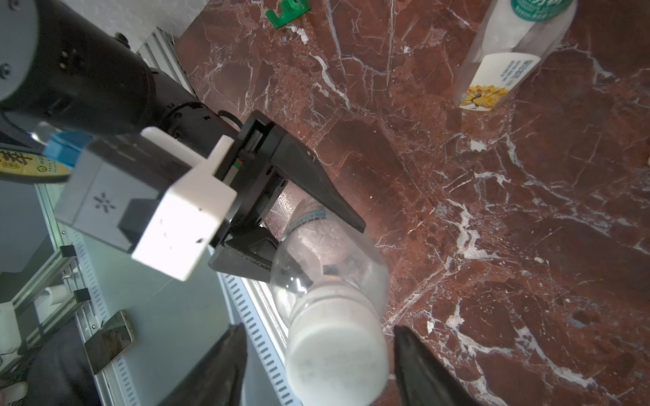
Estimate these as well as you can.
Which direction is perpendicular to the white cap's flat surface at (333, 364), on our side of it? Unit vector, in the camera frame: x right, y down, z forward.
x=-0.01, y=0.14, z=-0.99
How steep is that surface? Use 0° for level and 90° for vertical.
20°.
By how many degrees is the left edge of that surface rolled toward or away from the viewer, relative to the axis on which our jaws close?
2° away from the viewer.
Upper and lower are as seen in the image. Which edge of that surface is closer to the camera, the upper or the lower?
The upper edge.
